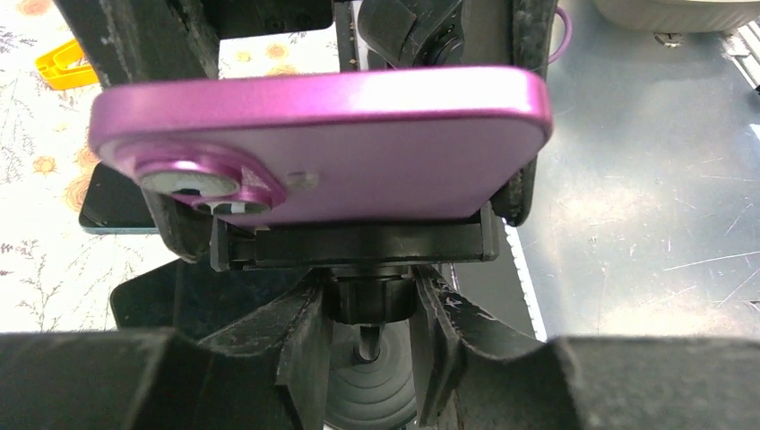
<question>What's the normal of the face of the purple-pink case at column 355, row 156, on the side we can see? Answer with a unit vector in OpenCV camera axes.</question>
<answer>x=0.04, y=0.96, z=-0.26</answer>
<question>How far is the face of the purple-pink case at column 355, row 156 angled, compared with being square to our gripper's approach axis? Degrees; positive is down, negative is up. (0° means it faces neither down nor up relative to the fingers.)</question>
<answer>25</answer>
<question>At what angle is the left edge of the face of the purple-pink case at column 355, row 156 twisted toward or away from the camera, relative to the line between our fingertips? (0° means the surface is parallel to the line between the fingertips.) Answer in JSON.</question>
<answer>{"direction": "toward", "degrees": 3}</answer>
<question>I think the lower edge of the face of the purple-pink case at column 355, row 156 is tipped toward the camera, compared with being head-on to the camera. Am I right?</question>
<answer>Nope.</answer>
